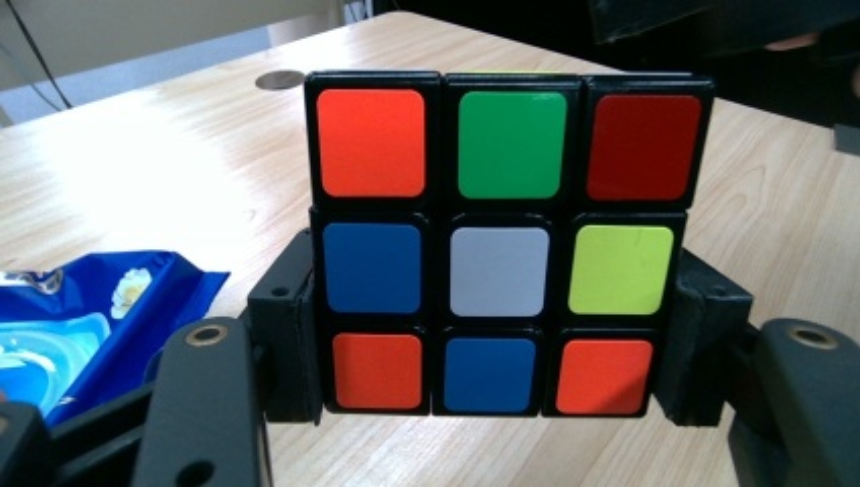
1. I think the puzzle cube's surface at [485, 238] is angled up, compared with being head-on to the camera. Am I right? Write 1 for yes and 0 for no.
0
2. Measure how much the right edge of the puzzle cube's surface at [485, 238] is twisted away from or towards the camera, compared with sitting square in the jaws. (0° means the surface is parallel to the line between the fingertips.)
2° towards the camera
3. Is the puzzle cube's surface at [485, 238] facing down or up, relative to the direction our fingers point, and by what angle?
2° down
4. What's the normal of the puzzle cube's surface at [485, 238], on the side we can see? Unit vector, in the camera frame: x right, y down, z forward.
x=-0.03, y=0.33, z=-0.94
